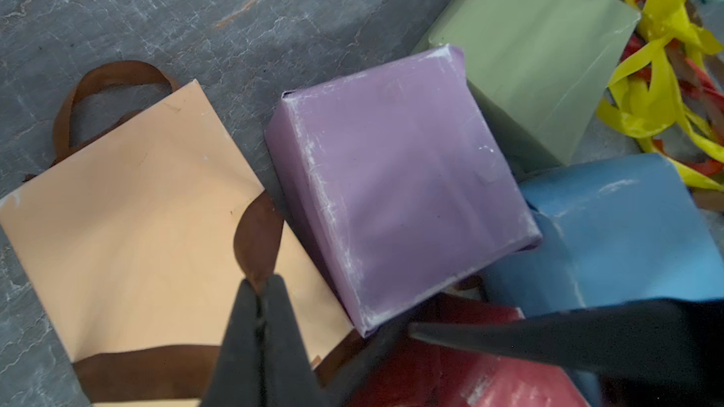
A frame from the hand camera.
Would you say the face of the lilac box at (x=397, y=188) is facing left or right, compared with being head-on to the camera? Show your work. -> Normal (right, down, forward): x=0.43, y=-0.06, z=-0.90
Result: right
